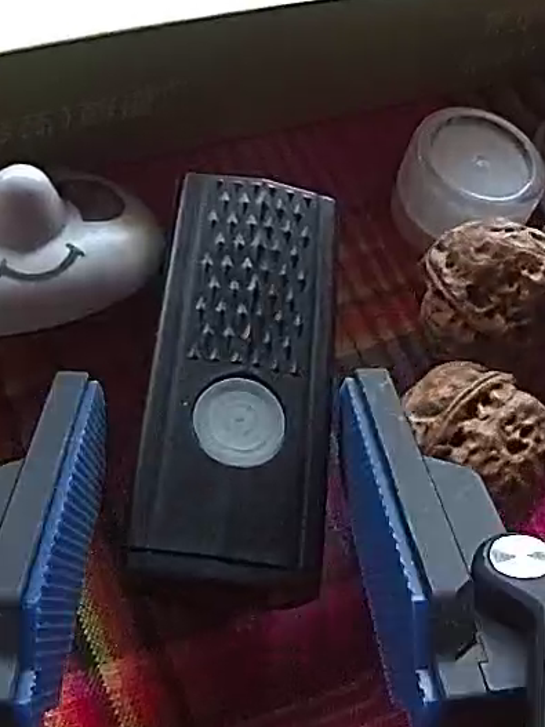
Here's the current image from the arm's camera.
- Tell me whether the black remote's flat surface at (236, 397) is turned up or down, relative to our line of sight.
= Up
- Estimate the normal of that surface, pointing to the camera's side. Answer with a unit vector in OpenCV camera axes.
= x=0.14, y=-0.40, z=-0.91
